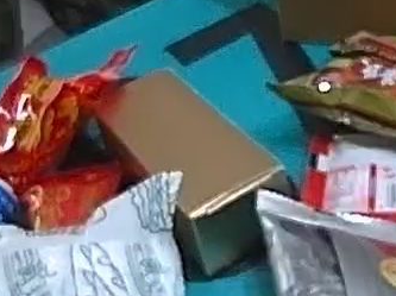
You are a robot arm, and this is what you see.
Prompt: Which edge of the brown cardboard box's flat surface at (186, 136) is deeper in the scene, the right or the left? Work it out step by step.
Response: Normal (right, down, forward): [-0.20, -0.75, -0.63]
Result: left

